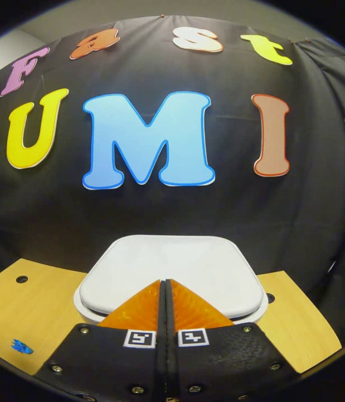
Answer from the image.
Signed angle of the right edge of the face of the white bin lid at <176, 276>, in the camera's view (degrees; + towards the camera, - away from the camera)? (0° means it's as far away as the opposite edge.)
-3
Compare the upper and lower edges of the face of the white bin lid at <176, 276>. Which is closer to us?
the lower edge
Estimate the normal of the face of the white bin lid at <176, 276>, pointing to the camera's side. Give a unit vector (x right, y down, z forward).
[0.01, -0.98, -0.21]
